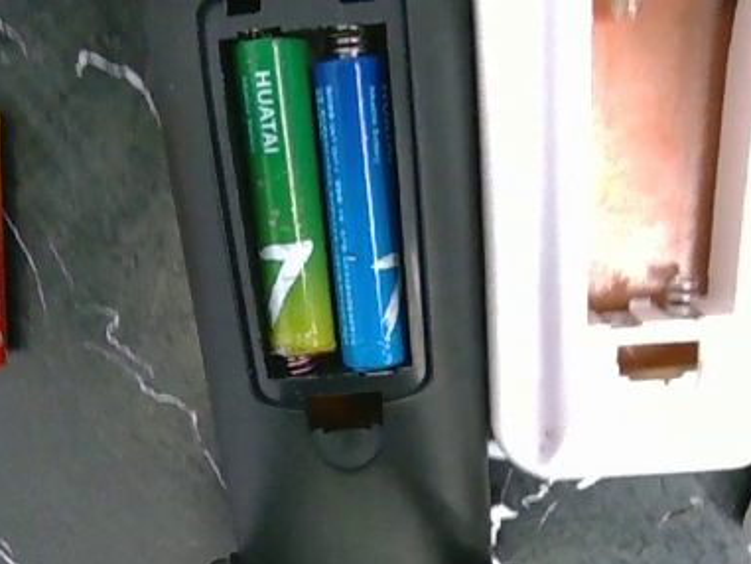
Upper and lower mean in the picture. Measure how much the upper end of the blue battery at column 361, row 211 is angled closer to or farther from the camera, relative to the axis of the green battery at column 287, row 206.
1° farther
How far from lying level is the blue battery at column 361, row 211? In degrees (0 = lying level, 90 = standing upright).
5°
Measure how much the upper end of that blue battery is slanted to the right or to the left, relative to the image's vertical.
5° left
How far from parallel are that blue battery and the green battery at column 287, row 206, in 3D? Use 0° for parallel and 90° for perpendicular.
3°
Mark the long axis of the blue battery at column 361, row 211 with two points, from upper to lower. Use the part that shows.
column 344, row 28 and column 376, row 371
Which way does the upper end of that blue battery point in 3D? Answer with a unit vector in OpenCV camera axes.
[-0.09, -0.99, -0.13]
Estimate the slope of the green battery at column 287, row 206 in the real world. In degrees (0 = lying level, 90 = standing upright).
4°
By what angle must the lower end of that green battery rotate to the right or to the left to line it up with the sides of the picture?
turn it 5° left
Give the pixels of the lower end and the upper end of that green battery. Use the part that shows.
column 300, row 357 and column 273, row 35
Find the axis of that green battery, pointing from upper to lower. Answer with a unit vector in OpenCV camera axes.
[0.05, 0.99, 0.14]
